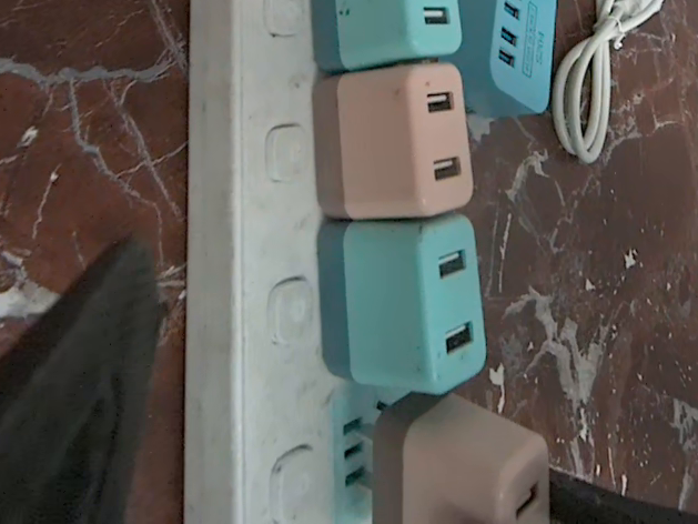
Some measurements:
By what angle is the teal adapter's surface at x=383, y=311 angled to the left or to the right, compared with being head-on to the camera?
left by 45 degrees
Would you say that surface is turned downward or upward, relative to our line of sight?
down
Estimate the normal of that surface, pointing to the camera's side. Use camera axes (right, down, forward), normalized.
[-0.71, 0.18, -0.68]
